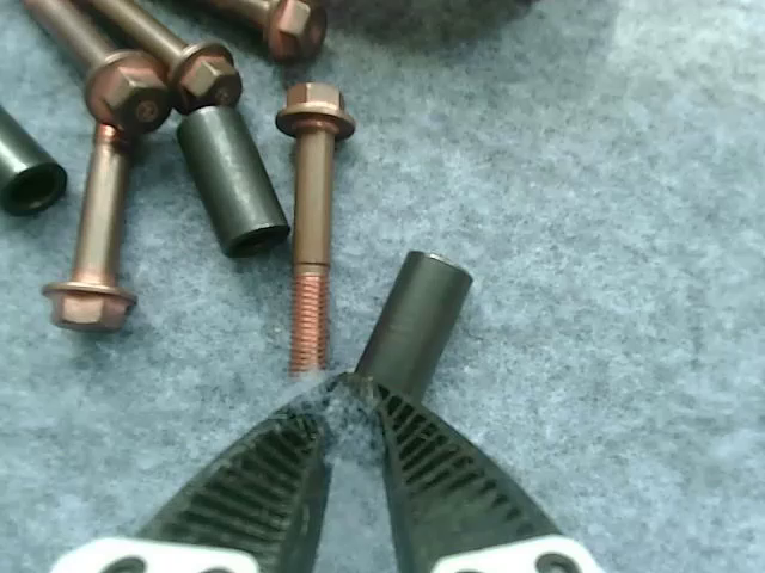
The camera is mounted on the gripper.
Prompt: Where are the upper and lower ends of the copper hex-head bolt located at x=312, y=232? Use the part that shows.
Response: x=317, y=83 and x=306, y=373

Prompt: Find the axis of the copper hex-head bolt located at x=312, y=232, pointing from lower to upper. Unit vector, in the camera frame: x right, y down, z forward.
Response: [0.03, -1.00, 0.08]

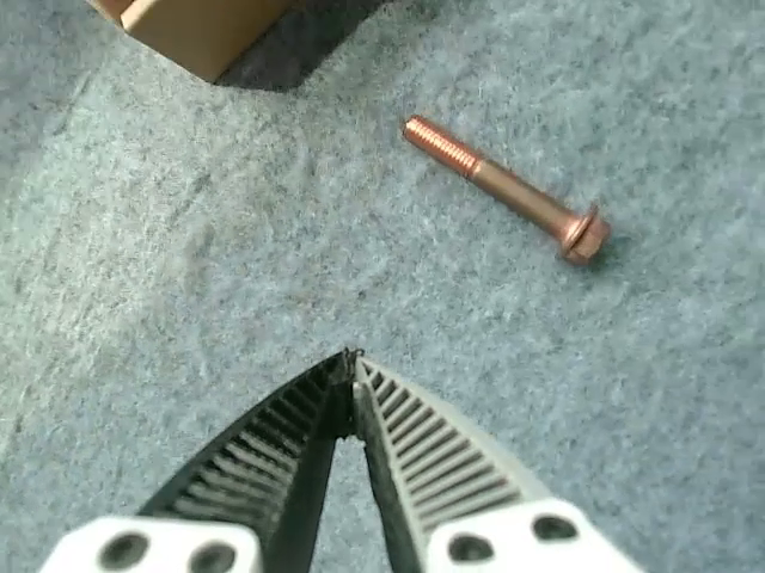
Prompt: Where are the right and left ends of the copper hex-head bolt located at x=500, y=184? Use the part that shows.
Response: x=599, y=248 and x=406, y=122

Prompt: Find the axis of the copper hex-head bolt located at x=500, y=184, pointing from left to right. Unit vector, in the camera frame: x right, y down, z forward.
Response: [0.78, 0.58, -0.22]

